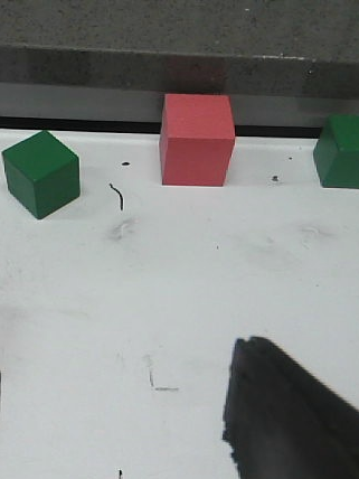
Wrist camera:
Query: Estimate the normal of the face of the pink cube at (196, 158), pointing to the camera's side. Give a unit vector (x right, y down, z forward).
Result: [0.05, 0.80, -0.60]
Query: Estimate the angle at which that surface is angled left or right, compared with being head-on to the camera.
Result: Right by 6°.
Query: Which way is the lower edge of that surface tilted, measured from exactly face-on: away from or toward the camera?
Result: Away from the camera.
